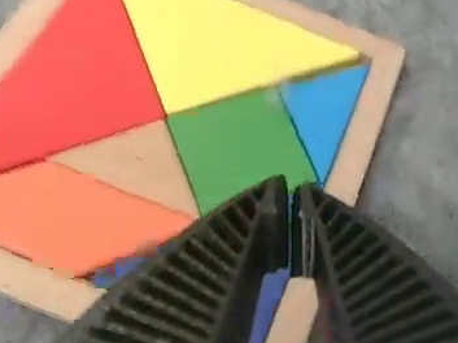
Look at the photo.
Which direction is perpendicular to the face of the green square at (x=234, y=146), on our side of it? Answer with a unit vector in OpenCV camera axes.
(0.05, -0.33, -0.94)
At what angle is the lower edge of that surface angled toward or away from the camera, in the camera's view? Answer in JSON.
{"direction": "toward", "degrees": 21}
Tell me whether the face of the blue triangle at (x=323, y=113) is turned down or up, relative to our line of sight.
up
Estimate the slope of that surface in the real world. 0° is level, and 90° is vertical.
3 degrees
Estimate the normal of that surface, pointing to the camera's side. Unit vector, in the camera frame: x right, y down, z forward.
(-0.03, -0.32, -0.95)
